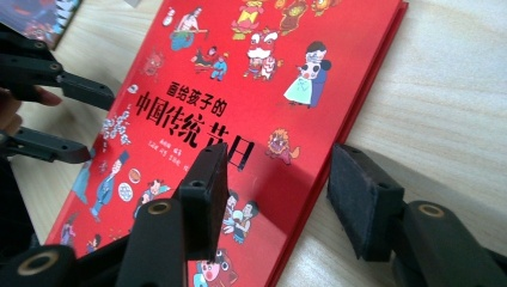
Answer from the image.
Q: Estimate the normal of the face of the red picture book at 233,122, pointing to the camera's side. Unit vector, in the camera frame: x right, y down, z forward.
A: [-0.52, -0.26, -0.81]
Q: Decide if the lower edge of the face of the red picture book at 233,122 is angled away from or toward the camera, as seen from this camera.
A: toward
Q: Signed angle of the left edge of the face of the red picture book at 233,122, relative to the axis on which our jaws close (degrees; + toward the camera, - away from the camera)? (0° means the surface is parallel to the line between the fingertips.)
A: -32
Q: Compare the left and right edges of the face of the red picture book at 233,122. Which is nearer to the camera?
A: right
